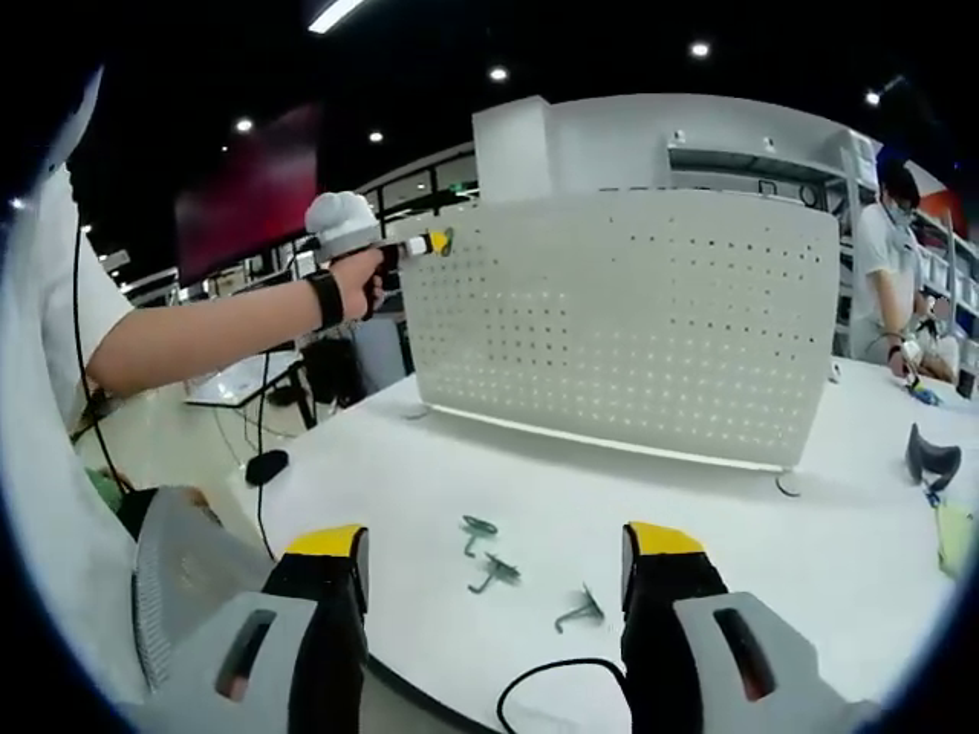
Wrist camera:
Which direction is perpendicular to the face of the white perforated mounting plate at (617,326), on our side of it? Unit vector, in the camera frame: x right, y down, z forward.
[-0.53, 0.34, -0.78]
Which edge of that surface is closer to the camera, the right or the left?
The right edge.
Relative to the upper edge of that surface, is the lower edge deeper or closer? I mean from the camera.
Deeper.
